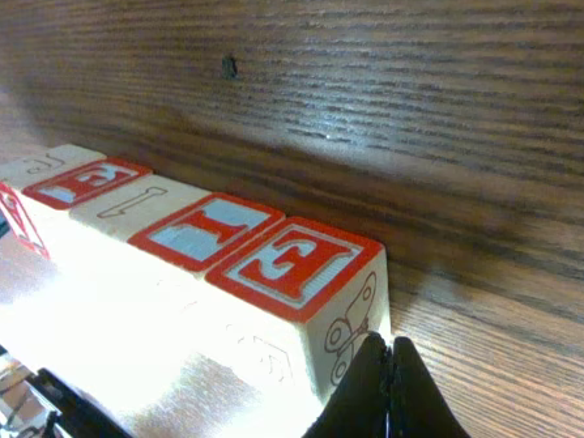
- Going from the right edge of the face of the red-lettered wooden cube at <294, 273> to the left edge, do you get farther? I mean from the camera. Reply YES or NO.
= YES
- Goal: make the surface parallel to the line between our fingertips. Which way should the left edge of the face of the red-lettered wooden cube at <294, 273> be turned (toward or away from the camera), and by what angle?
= turn it 3° toward the camera
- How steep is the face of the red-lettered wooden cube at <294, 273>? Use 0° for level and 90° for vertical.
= 89°
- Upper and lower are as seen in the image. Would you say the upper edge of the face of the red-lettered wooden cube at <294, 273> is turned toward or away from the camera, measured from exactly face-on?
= away from the camera
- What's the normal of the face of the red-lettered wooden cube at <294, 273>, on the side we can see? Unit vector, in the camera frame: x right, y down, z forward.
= x=-0.16, y=-0.84, z=-0.52
